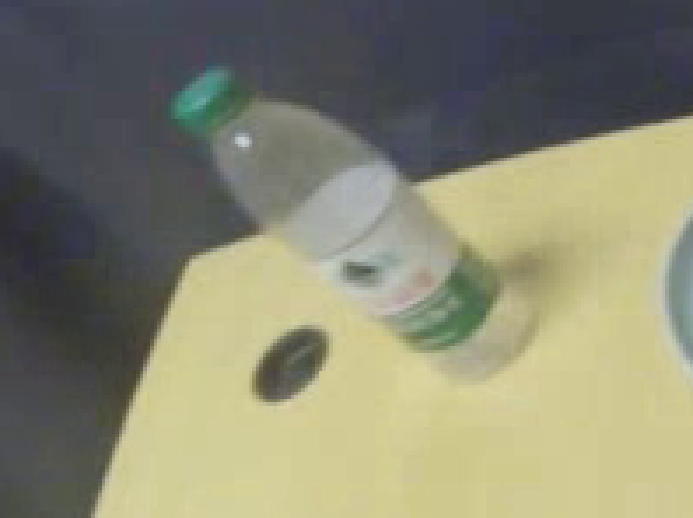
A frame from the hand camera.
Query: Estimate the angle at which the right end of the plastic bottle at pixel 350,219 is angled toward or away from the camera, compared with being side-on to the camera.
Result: 23 degrees away from the camera.
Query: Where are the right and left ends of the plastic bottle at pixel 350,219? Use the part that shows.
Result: 506,361 and 189,85
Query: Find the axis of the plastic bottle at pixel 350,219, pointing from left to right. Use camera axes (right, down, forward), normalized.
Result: [0.64, 0.66, 0.40]
